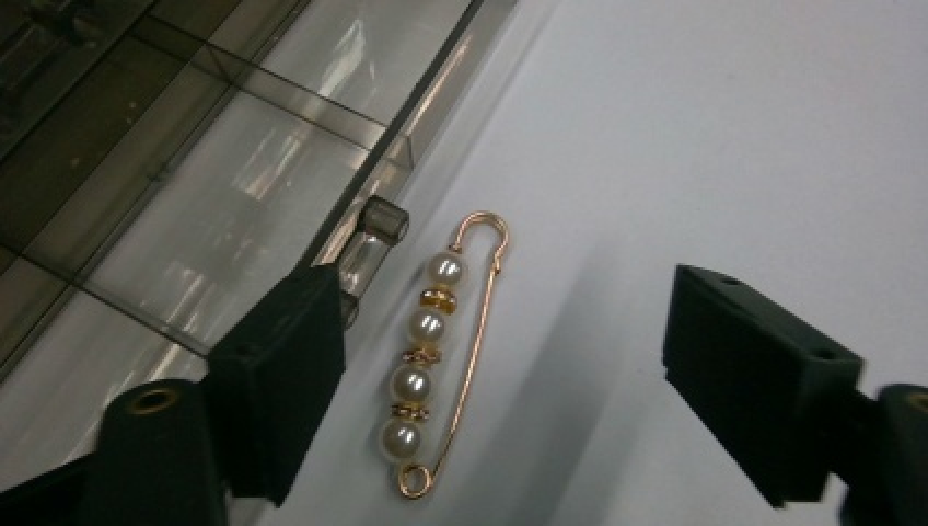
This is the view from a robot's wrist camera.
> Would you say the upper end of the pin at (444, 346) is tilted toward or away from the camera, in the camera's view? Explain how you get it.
Ends: upper (484, 211); lower (399, 495)
Axis, lower to upper (right, down, forward): x=0.28, y=-0.91, z=0.31
Result: Away
